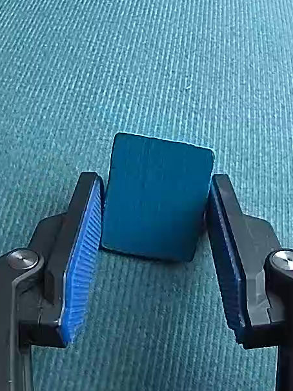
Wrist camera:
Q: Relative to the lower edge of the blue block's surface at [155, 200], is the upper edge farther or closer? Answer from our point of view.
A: Closer.
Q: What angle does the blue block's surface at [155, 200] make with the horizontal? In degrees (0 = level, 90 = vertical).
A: 44°.
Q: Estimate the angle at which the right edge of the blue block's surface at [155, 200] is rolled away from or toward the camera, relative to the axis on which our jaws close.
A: 4° toward the camera.
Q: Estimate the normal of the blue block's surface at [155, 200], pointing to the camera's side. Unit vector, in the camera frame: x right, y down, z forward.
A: (-0.08, 0.35, -0.93)
